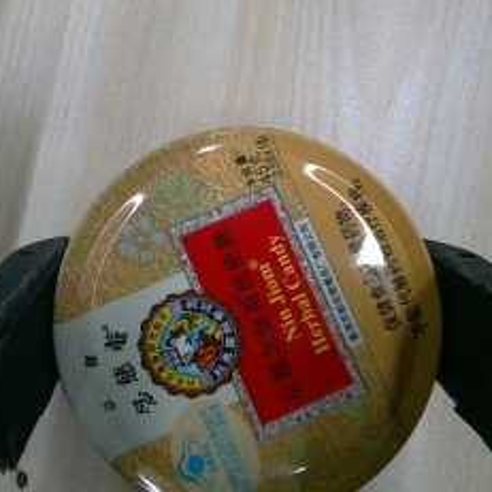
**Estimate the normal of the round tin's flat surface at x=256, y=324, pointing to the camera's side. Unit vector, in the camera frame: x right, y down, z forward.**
(0.10, -0.03, -0.99)

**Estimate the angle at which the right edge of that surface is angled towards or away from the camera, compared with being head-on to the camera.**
7 degrees away

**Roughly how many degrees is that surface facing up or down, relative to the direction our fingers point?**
22 degrees up

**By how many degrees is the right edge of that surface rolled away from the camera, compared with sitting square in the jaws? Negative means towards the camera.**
0

